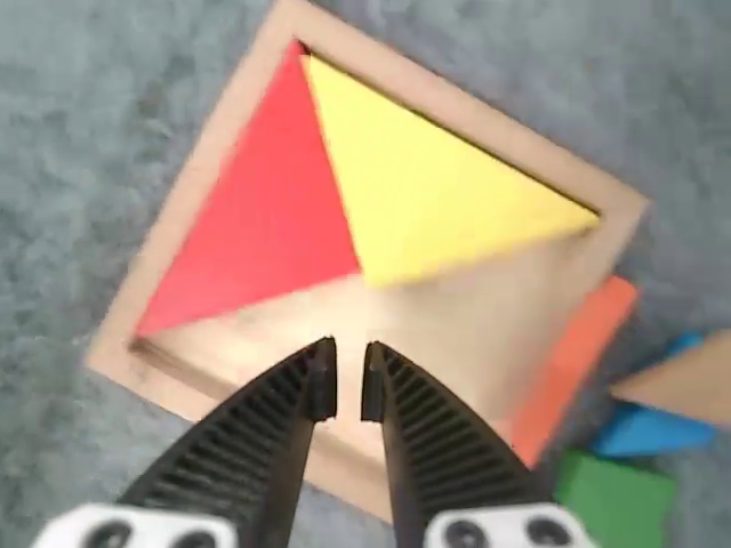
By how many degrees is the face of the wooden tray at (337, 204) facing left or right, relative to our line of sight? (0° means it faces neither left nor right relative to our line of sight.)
Left by 5°
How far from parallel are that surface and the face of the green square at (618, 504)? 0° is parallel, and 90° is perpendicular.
7°
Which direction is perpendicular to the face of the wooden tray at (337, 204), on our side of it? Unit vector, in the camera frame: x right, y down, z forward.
(-0.03, 0.09, -1.00)
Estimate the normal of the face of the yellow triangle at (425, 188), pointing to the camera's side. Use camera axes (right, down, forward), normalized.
(-0.04, 0.08, -1.00)
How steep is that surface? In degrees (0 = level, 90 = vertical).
3°
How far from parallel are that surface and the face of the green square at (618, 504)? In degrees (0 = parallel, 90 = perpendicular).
8°
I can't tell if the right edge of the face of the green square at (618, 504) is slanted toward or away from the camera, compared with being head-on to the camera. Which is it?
Away from the camera
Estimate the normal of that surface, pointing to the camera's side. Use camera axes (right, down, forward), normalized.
(0.10, 0.07, -0.99)
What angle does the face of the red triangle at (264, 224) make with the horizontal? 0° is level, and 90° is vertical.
1°
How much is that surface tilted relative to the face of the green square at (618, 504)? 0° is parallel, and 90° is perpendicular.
6°
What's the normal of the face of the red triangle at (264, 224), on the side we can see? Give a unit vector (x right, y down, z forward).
(-0.01, 0.11, -0.99)
